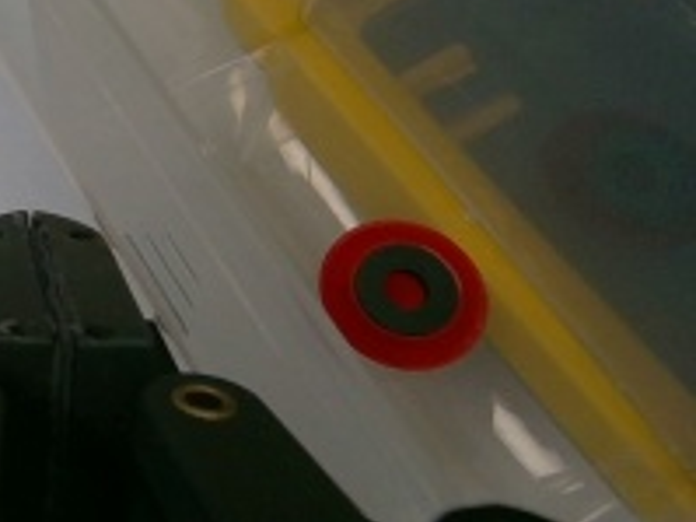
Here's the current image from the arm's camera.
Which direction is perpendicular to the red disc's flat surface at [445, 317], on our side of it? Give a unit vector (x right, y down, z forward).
(0.05, -0.18, -0.98)
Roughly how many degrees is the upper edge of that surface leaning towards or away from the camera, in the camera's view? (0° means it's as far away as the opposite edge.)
7° away.
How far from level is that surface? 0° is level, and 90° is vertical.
16°.
